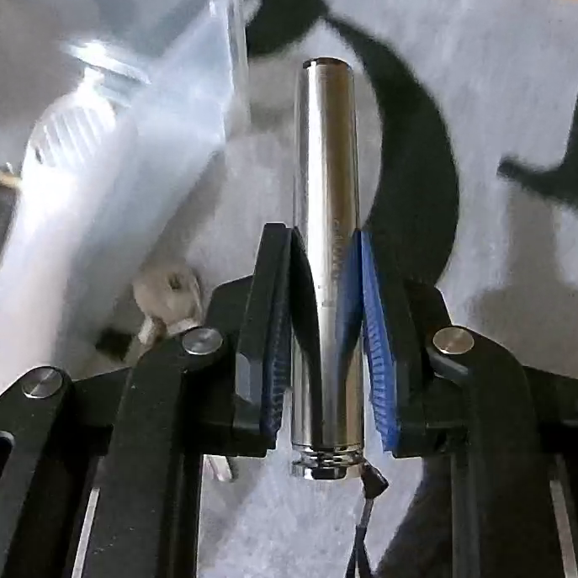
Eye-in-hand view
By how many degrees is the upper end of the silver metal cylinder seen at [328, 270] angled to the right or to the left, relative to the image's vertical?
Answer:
0°
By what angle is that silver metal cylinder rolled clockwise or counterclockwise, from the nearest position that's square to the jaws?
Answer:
0°
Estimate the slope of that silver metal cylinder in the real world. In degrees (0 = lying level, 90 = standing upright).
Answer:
11°
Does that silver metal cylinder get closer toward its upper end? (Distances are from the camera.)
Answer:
no
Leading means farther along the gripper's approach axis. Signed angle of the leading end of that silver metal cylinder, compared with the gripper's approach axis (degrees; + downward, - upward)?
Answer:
-48
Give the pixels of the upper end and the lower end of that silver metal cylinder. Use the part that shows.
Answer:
[326, 58] and [328, 479]
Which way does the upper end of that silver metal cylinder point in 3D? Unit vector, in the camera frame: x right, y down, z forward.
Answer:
(0.02, -0.99, 0.14)
